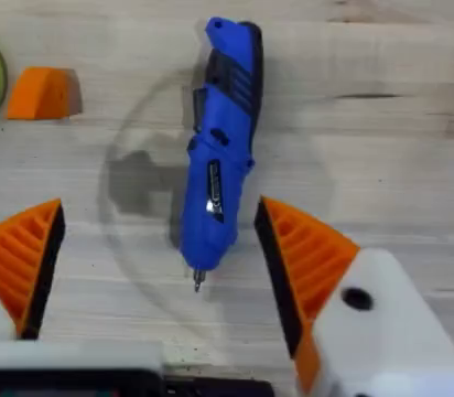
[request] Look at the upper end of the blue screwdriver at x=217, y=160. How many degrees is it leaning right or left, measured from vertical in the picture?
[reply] 10 degrees right
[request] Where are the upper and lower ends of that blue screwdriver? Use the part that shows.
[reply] x=241, y=19 and x=195, y=291
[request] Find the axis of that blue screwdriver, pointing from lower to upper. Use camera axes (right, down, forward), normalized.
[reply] x=0.17, y=-0.98, z=-0.14
